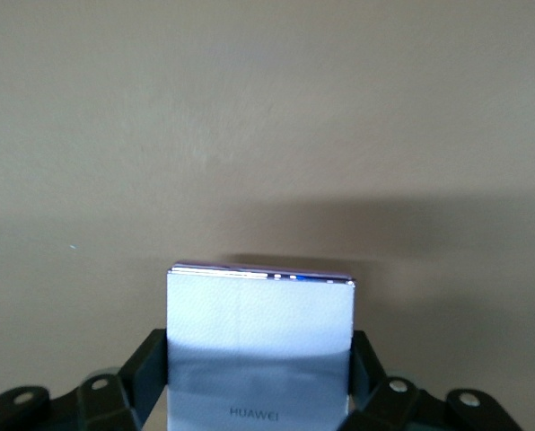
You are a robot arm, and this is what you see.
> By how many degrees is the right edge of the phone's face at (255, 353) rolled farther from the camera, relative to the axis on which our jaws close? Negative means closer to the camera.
-6
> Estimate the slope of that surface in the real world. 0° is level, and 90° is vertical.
4°
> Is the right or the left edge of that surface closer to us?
The right edge
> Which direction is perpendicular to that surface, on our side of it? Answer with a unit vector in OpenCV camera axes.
[-0.14, 0.04, -0.99]
